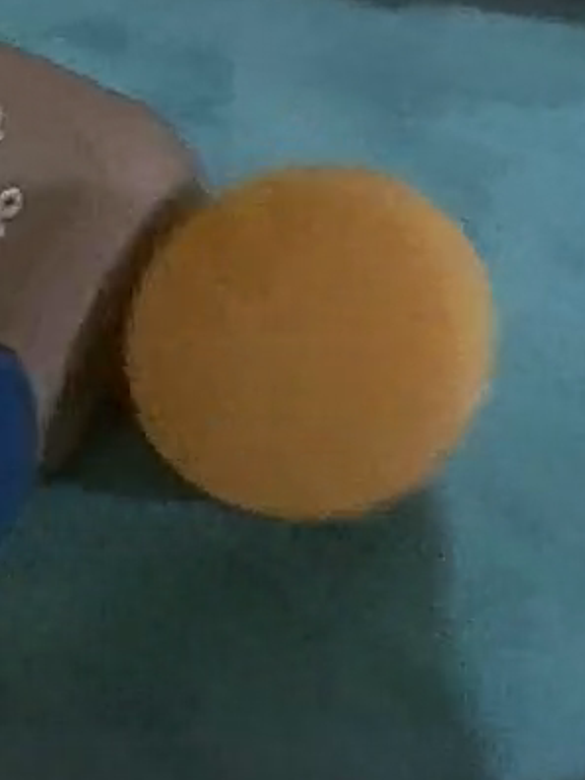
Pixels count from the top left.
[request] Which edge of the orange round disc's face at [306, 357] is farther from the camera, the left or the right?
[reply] the left edge
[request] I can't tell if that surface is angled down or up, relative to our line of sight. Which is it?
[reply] up
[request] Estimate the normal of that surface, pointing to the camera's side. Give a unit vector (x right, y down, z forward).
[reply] [-0.19, -0.19, -0.96]
